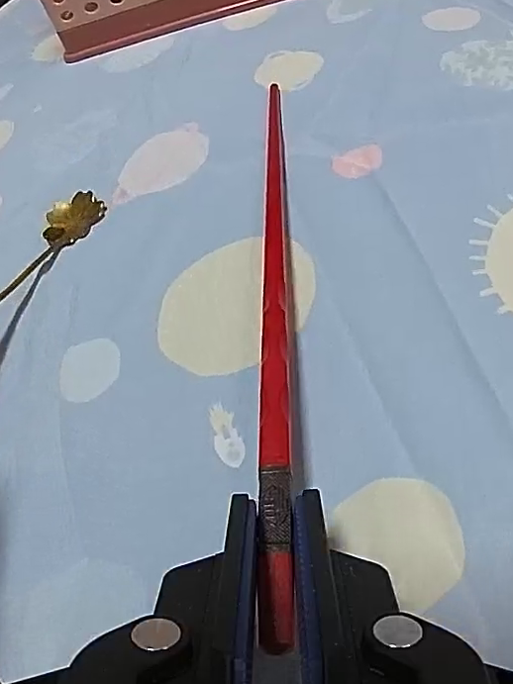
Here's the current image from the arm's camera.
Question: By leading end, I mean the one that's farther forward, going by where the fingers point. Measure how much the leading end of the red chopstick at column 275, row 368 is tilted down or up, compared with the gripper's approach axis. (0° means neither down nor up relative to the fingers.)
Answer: 33 degrees up

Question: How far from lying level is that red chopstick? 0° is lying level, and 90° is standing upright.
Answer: 7 degrees

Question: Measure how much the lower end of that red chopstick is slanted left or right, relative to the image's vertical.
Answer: 0 degrees

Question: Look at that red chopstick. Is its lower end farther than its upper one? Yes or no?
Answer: no

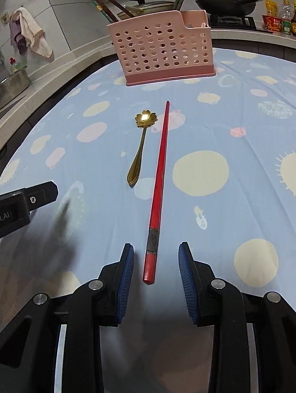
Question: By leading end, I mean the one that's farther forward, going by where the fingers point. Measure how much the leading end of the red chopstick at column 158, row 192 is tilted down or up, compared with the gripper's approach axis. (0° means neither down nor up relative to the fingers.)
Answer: 43 degrees up

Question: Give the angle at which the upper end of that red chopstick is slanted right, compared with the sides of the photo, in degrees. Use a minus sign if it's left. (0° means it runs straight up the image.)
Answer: 6

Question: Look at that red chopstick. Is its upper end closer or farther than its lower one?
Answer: farther

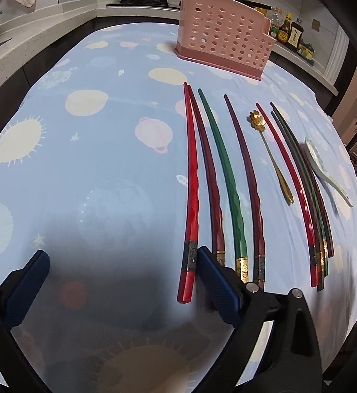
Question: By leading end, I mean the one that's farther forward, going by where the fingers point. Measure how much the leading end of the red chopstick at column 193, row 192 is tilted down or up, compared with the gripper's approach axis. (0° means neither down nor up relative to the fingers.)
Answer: 49 degrees up

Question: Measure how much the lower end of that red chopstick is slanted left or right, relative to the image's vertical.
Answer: 1 degree left

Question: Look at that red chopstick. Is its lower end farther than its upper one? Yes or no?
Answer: no

